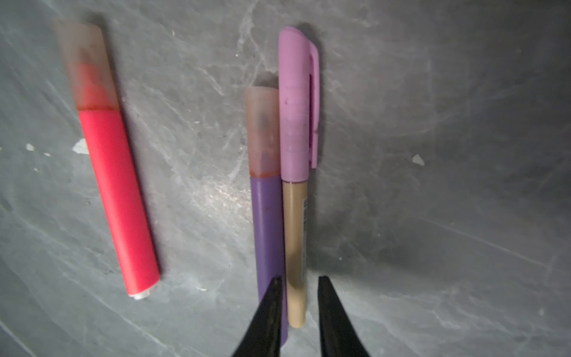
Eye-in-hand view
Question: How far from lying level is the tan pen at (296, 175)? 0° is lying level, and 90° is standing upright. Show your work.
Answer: Ends: upper (300, 27); lower (294, 327)
Axis, lower to upper (right, down, forward): [0.01, -0.96, -0.27]
Up: [-0.17, 0.26, -0.95]
Result: 0 degrees

